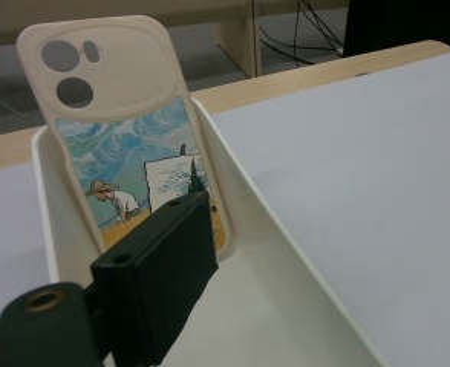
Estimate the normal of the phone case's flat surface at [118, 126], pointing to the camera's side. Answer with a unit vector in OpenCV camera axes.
[0.16, 0.08, -0.98]
